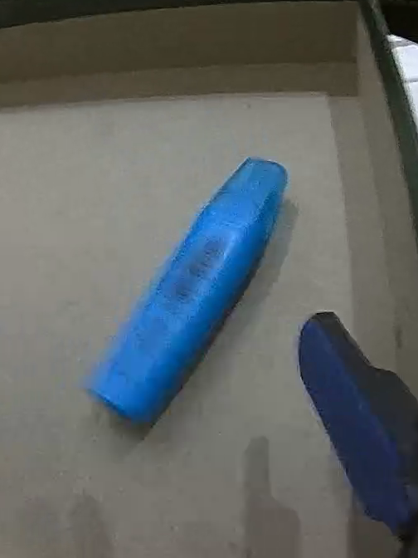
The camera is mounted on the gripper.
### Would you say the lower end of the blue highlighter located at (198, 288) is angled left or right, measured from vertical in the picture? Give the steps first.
Ends: lower (117, 412); upper (273, 161)
Result: Left

